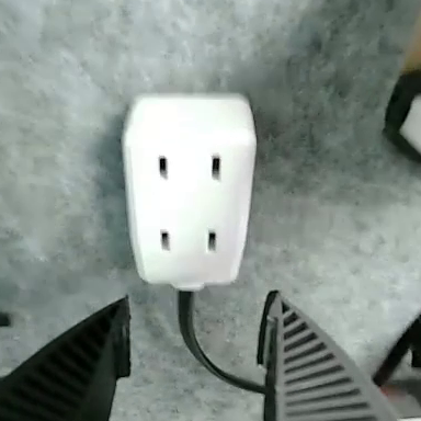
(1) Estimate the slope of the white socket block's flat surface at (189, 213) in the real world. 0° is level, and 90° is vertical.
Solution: 3°
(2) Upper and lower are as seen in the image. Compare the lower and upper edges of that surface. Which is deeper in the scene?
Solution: lower
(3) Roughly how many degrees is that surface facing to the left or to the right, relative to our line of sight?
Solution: 5° right
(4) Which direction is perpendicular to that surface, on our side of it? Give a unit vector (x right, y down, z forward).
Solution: [0.11, 0.60, -0.79]
